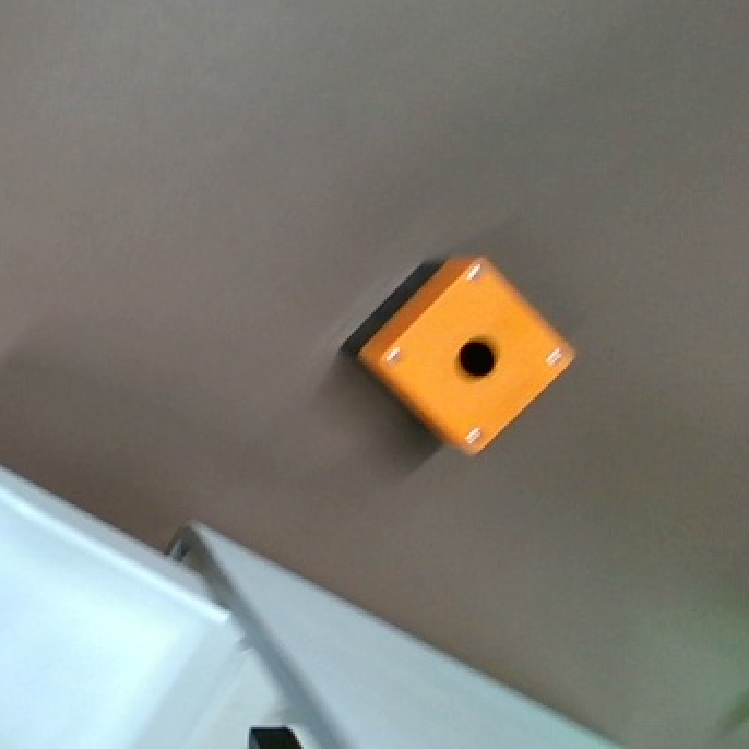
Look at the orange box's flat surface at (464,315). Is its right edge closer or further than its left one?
Further.
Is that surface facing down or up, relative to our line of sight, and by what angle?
Down by 5 degrees.
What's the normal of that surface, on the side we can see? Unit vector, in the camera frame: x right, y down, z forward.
(0.34, 0.14, -0.93)
